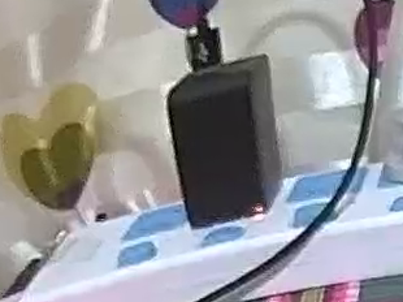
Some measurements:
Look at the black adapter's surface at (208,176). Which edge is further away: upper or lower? Lower
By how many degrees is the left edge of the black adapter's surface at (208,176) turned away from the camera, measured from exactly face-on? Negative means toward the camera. 9
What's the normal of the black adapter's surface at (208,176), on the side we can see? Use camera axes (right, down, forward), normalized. [-0.16, 0.32, -0.93]
